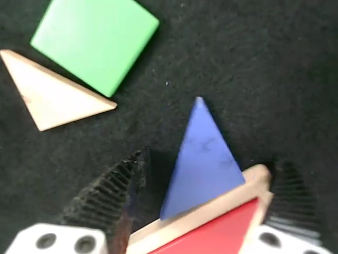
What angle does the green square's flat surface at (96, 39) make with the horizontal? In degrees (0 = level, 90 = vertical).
1 deg.

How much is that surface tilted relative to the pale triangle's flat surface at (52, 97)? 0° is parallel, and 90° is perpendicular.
2 deg.

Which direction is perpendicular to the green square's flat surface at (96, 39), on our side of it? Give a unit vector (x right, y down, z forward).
(0.02, 0.40, -0.92)

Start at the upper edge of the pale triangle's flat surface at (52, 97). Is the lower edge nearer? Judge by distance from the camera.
No.

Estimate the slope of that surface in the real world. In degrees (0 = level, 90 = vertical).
2 deg.

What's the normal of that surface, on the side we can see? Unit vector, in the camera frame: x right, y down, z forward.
(0.01, 0.38, -0.93)

